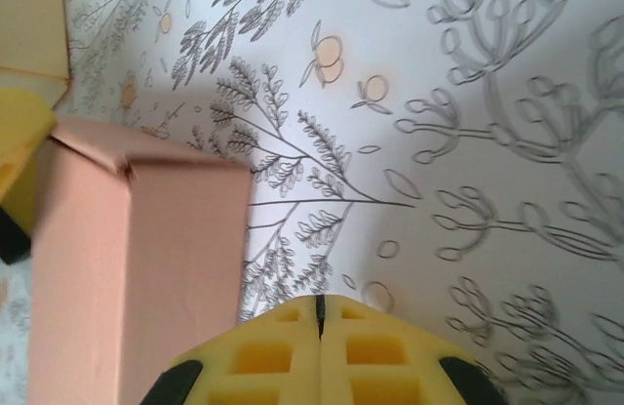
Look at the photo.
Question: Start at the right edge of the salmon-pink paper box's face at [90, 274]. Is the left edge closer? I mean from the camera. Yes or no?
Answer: No

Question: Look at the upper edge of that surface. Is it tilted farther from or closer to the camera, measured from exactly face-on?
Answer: Closer to the camera

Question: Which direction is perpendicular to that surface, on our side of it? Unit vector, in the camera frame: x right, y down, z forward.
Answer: (-0.68, 0.09, -0.73)

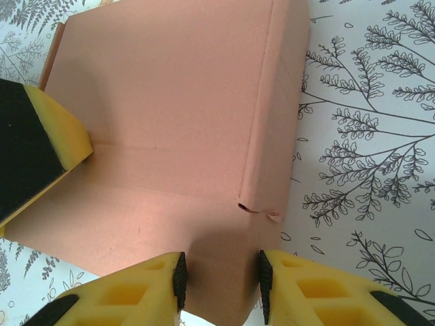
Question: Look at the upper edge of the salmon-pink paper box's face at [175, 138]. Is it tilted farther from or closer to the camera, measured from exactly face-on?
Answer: Farther from the camera

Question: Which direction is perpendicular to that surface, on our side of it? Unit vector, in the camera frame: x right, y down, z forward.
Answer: (-0.47, -0.19, -0.86)

